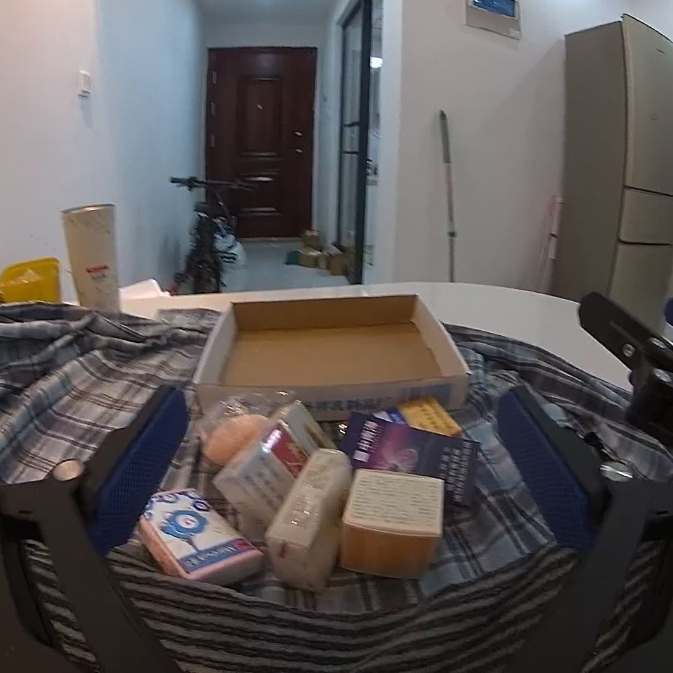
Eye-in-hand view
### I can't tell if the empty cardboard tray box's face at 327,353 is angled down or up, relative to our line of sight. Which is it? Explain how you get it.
Normal (right, down, forward): [-0.02, -0.88, -0.48]
Result: Up

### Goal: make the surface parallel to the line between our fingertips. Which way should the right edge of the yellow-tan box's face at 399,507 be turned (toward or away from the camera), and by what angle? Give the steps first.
Normal (right, down, forward): [0.00, -0.89, -0.45]
Line between the fingertips: [1.00, 0.01, 0.00]
Result: 0°

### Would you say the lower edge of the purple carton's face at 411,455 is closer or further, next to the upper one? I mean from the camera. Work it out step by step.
Normal (right, down, forward): [0.03, -0.62, -0.78]
Result: Closer

